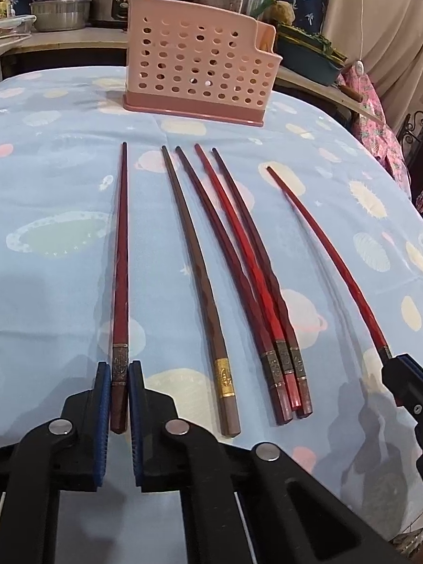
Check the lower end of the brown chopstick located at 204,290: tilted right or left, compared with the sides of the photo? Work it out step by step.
Ends: lower 231,438; upper 163,146
Result: Right
